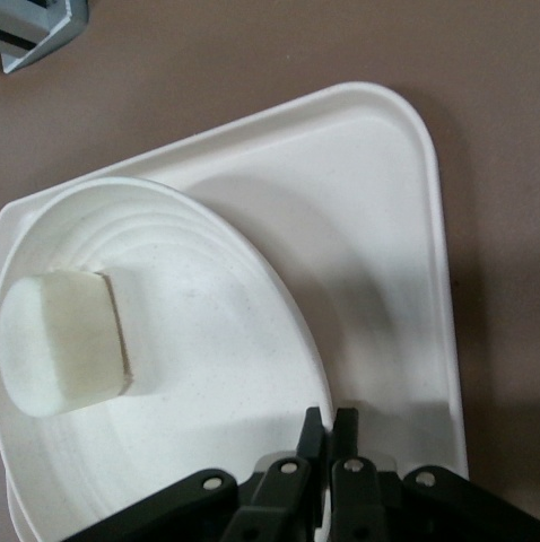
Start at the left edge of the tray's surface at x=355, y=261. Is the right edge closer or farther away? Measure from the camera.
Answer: closer
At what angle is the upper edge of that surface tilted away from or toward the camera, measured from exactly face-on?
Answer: toward the camera by 2°
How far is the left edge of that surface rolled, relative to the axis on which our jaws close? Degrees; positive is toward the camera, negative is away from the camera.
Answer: -26
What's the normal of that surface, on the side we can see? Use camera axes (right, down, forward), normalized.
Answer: x=-0.61, y=0.05, z=-0.79
